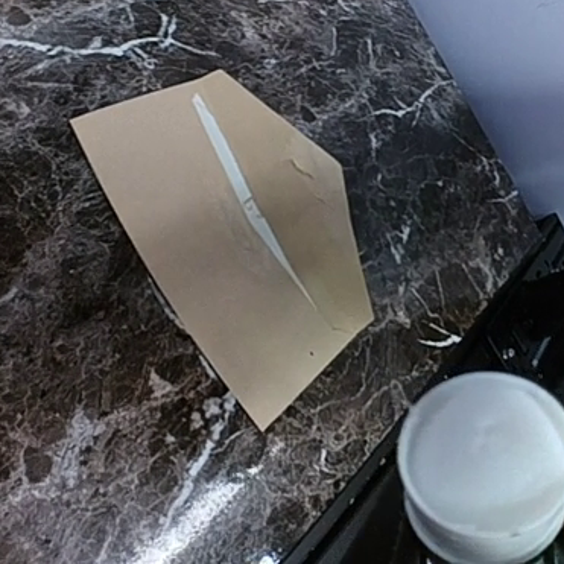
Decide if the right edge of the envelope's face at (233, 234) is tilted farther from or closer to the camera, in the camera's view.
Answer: Farther
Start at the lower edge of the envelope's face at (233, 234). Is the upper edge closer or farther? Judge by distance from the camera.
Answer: Farther
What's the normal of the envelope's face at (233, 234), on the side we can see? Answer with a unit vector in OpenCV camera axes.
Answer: x=0.51, y=-0.28, z=-0.82
